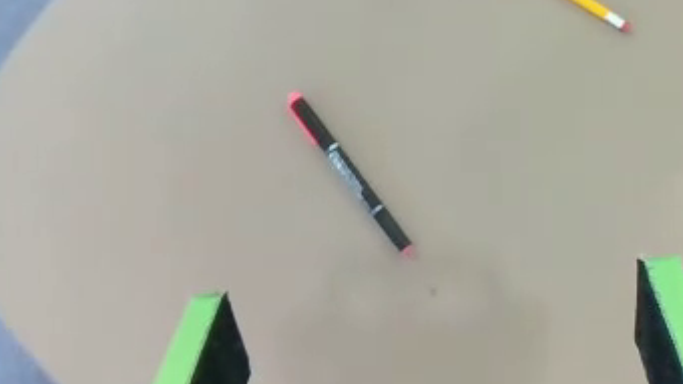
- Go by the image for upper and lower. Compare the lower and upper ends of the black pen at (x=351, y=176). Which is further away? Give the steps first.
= Ends: upper (x=290, y=94); lower (x=413, y=257)
Axis, lower to upper (right, down, forward): (-0.59, -0.78, 0.19)
Result: the upper end
